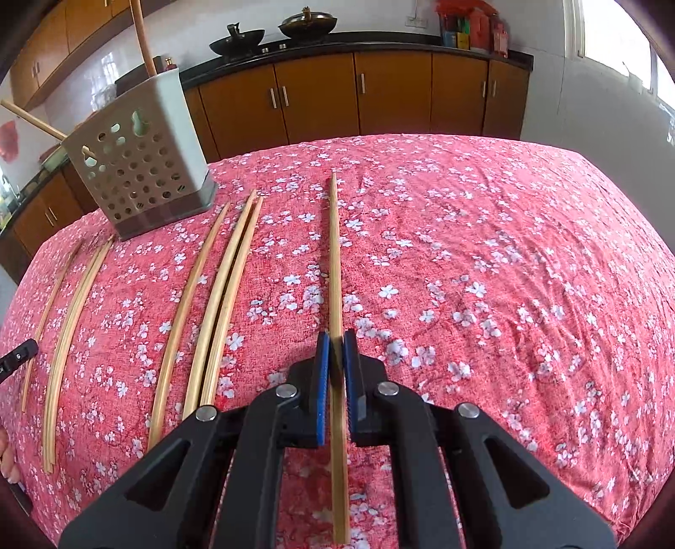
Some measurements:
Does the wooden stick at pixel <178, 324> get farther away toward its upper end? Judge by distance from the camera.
Yes

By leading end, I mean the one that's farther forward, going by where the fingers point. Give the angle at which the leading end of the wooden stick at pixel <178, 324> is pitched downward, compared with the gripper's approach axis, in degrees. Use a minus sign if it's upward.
-35

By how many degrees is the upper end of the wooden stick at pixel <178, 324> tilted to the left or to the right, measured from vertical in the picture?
17 deg to the right

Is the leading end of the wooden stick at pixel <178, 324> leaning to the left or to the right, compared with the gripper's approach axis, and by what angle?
2 deg to the left

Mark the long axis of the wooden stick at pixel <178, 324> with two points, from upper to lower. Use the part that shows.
<227, 202> and <153, 451>

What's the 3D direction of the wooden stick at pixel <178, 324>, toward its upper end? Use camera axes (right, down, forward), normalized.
(-0.02, -0.77, 0.64)

